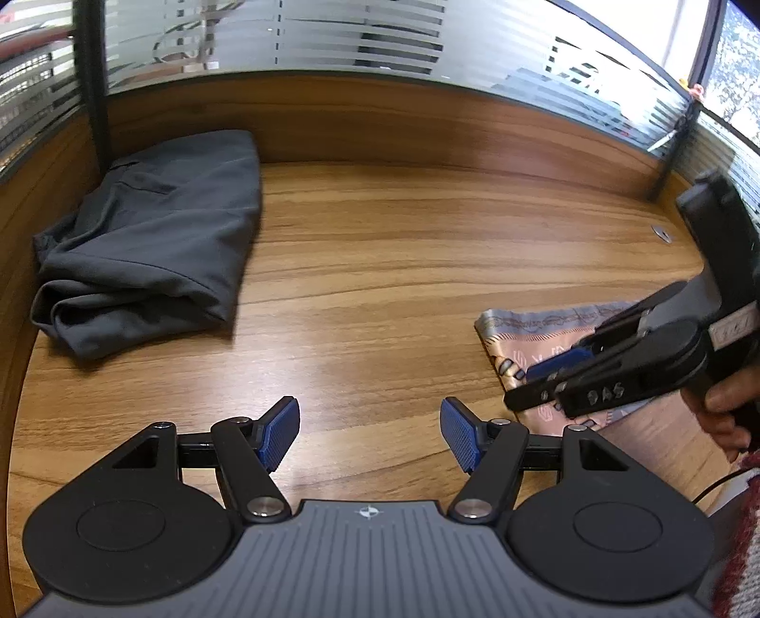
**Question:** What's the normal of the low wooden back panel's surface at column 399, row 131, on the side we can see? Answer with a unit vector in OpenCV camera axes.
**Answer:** [0.30, 0.68, -0.67]

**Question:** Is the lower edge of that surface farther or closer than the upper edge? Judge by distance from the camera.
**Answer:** farther

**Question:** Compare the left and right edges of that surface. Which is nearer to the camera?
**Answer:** left

